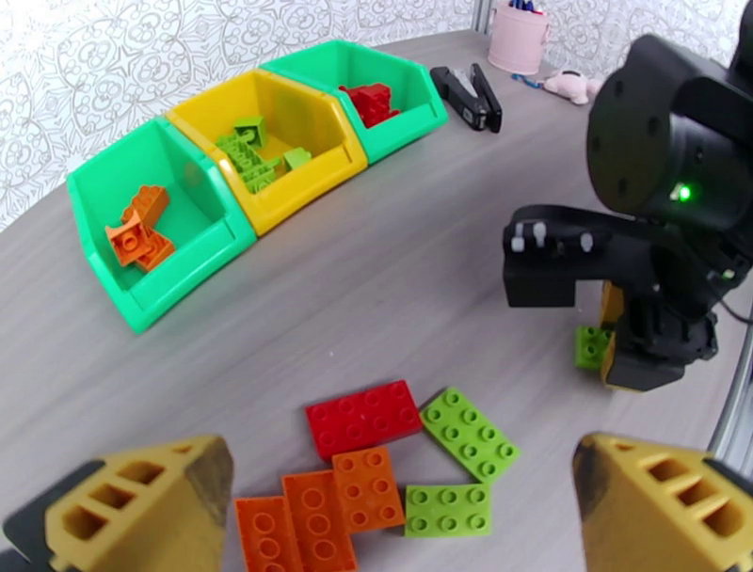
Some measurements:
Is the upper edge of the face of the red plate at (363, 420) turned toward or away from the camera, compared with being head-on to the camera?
away

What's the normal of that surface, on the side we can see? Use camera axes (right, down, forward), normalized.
(-0.01, -0.55, -0.83)

